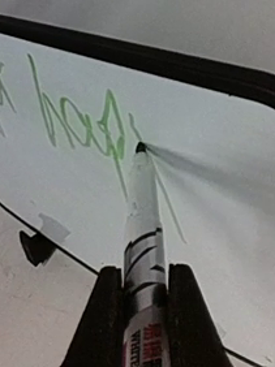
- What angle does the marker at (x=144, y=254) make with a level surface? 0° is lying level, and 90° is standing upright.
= 28 deg
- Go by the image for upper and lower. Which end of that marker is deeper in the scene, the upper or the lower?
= upper
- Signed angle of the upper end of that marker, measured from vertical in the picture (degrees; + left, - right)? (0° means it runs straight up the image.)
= 1
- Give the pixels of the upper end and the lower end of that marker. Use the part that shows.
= (x=142, y=142) and (x=146, y=366)
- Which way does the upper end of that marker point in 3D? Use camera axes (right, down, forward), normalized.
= (0.00, -0.55, 0.84)
